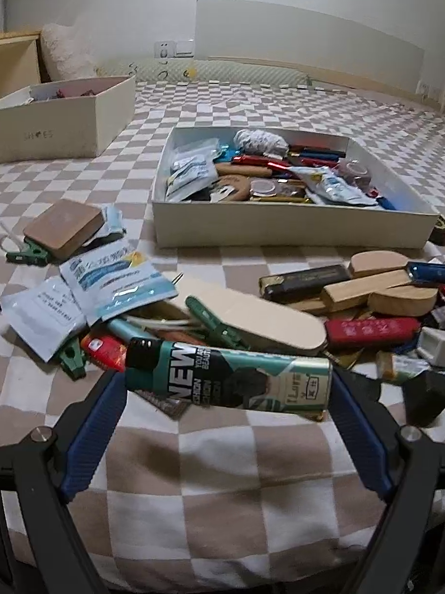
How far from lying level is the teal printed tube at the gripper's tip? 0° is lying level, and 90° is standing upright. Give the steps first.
Ends: right (330, 390); left (125, 361)
Axis, left to right (right, down, forward): [0.99, 0.12, -0.11]
Up: [0.06, -0.67, -0.74]
Result: 4°
